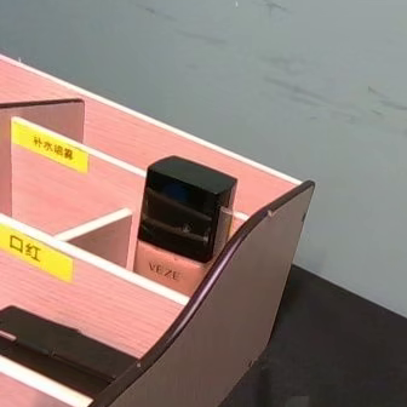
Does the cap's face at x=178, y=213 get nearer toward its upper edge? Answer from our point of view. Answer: Yes
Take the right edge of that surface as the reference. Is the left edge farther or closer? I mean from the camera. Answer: Farther
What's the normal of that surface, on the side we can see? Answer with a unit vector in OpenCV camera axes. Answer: [-0.40, 0.33, -0.86]
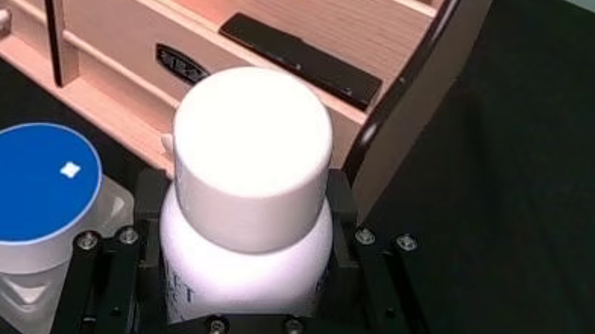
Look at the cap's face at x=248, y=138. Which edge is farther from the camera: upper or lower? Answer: Upper
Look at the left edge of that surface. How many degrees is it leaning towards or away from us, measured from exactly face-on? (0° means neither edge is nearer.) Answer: 2° towards
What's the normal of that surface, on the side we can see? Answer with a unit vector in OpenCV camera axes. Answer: [0.08, -0.58, -0.81]
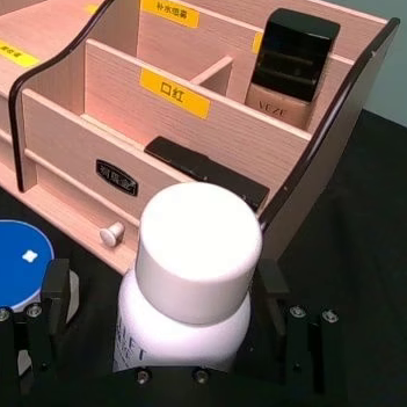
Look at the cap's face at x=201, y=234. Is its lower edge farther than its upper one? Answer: No
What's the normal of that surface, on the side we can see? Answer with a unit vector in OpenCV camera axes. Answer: [0.11, -0.55, -0.83]
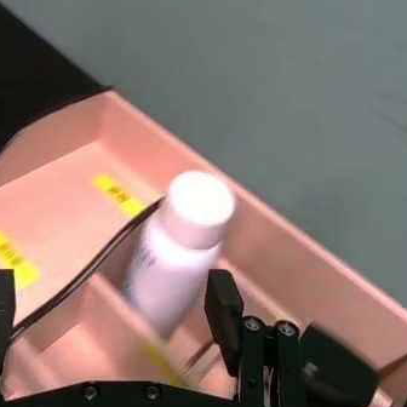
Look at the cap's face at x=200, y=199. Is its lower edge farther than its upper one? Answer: No
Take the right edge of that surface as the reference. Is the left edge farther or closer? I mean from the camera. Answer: Closer
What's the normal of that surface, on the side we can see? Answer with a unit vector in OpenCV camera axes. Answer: [0.29, -0.55, -0.79]
